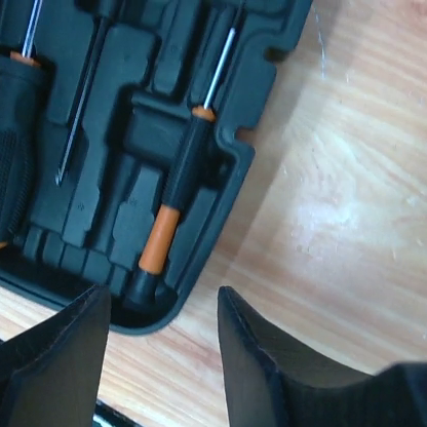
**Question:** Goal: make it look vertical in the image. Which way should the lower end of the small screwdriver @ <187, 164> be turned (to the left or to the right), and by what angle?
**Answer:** turn it 19° to the right

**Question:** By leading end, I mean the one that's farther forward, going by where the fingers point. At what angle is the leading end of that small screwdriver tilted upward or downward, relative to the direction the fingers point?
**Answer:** 53° upward

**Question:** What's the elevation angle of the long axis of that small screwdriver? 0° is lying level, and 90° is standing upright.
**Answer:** 3°

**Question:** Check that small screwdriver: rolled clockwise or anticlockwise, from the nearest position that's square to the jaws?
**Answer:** clockwise

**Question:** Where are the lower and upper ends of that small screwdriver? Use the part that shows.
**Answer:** <138, 306> and <244, 1>

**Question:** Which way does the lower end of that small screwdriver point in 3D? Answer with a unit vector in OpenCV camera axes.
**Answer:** x=-0.34, y=0.93, z=0.10

